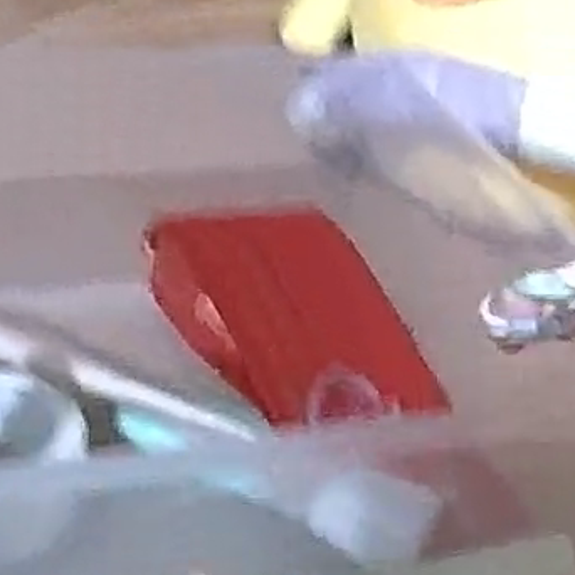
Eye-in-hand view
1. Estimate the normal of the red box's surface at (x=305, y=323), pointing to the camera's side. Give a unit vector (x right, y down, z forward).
x=0.25, y=-0.76, z=-0.60
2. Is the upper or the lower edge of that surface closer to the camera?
the lower edge
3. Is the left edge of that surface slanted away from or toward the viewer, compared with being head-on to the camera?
toward the viewer
